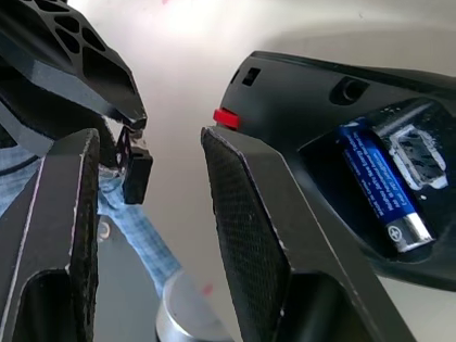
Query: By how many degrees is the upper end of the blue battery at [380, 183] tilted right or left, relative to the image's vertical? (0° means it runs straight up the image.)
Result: left by 29 degrees
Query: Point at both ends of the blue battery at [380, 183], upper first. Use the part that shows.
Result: [347, 124] and [417, 248]
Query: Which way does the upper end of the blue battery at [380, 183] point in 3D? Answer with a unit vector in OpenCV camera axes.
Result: (-0.34, -0.91, 0.24)
